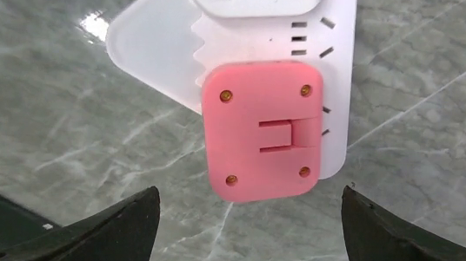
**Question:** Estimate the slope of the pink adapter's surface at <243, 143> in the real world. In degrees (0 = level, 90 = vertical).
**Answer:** 9 degrees

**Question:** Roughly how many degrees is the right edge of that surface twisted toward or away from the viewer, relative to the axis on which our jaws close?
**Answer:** 10 degrees away

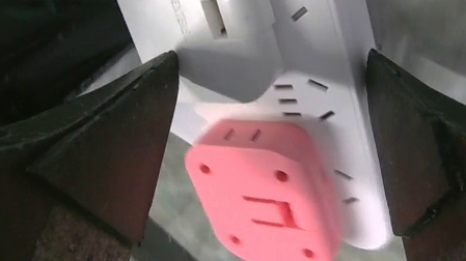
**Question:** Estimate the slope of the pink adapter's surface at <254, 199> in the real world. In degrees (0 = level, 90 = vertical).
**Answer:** 14 degrees

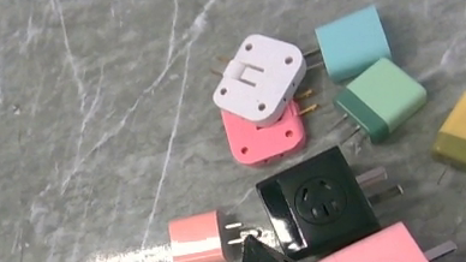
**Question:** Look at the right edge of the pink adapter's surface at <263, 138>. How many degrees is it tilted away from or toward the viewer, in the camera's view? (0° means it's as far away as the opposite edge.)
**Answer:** 17 degrees toward

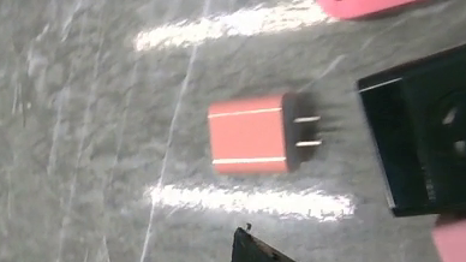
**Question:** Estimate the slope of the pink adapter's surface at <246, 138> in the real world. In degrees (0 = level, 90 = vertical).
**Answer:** 1 degree

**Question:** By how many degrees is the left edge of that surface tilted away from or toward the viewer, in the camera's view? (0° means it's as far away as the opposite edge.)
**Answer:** 25 degrees away

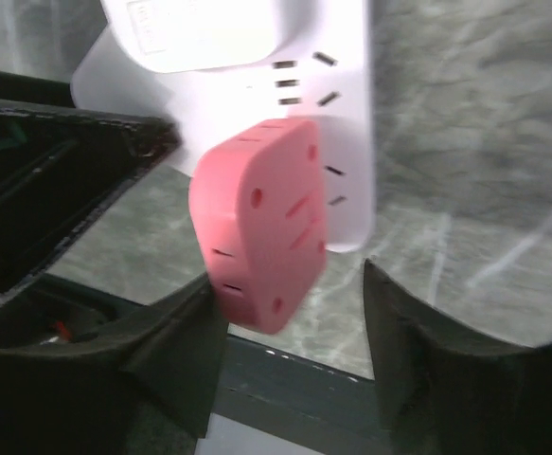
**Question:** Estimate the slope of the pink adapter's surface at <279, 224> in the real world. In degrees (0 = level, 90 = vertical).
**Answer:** 82 degrees

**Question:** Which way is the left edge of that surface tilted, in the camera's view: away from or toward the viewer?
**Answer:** toward

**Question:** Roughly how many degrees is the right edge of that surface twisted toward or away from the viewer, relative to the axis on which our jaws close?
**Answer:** 63 degrees away

